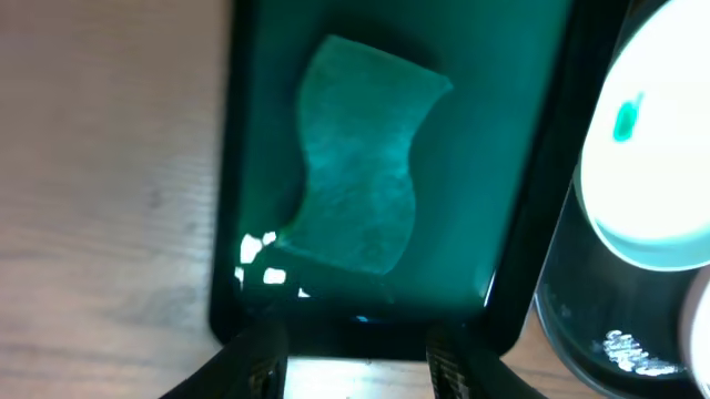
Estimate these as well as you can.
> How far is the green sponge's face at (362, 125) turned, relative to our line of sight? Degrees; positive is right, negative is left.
7
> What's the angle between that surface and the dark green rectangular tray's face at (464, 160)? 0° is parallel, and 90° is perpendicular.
2°
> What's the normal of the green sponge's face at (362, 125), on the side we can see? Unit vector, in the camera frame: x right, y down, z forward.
[0.11, 0.27, -0.96]
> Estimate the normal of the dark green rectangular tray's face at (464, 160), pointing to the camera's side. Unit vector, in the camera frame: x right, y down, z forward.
[0.15, 0.27, -0.95]
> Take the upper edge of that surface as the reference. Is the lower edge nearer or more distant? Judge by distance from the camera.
more distant
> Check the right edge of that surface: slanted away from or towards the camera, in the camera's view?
away from the camera
